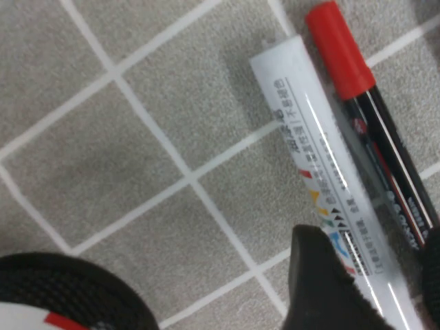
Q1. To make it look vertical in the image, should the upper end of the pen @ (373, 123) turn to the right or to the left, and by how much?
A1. turn it 26 deg to the right

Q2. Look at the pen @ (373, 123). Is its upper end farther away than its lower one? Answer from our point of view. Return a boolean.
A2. false

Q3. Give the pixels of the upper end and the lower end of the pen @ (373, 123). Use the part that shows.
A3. (316, 6) and (433, 245)

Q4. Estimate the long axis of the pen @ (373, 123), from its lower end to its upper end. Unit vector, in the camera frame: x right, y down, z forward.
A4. x=-0.50, y=-0.84, z=-0.20

